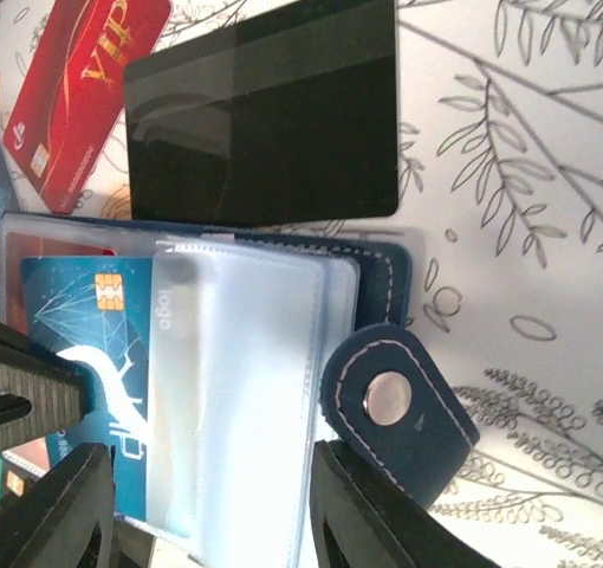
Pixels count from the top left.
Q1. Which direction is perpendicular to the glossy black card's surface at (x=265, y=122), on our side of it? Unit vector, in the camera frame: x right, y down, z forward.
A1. [-0.46, 0.08, -0.88]

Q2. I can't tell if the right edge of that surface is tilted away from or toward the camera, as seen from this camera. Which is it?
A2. Toward.

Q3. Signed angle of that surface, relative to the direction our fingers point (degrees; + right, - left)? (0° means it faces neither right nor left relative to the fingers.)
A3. -38

